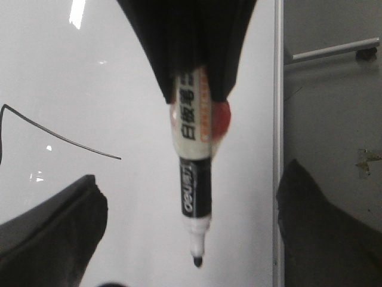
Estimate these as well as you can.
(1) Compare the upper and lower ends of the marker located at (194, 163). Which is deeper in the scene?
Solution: the lower end
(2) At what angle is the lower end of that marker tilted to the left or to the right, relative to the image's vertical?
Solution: 2 degrees to the right
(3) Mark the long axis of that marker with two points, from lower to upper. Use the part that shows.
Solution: (198, 267) and (190, 67)
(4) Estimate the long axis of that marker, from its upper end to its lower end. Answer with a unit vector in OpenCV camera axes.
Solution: [0.04, 0.92, 0.39]
